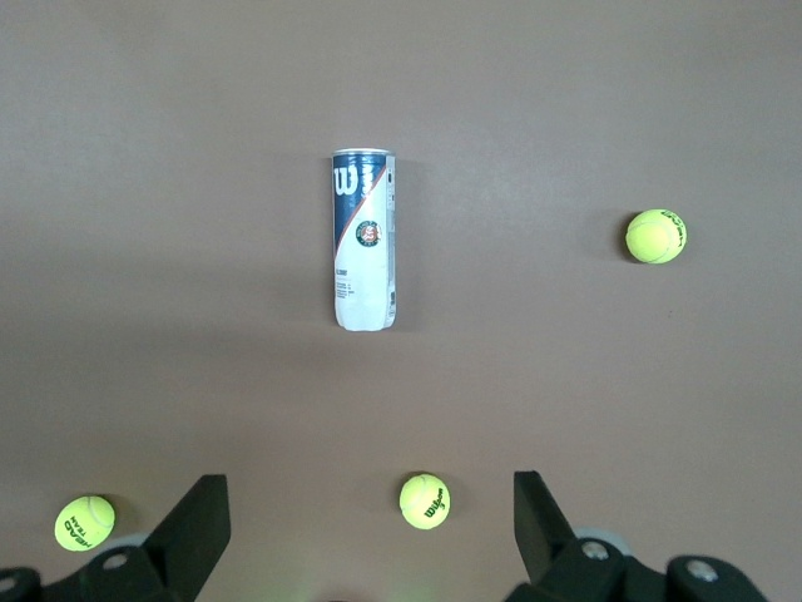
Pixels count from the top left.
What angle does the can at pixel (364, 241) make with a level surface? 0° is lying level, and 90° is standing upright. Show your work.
Ends: upper (361, 148); lower (368, 330)
Axis, lower to upper (right, down, forward): x=-0.02, y=-0.98, z=-0.19
Up: x=0.01, y=0.17, z=-0.99
Result: 1°.
